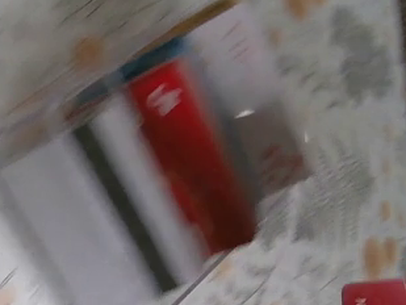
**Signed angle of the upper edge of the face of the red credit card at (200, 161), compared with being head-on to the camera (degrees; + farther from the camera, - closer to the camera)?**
-17

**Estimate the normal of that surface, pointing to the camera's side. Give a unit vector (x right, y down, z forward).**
[0.18, 0.28, -0.95]

